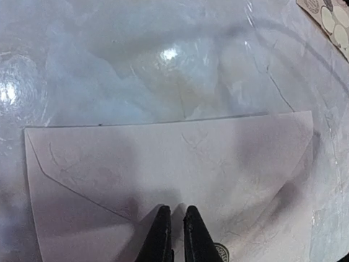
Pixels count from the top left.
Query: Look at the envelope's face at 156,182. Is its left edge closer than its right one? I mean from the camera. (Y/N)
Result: Y
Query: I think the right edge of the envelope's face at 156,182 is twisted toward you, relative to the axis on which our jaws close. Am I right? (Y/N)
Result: N
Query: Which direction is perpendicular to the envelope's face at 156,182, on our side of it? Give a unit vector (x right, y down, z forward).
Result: x=0.47, y=-0.04, z=-0.88
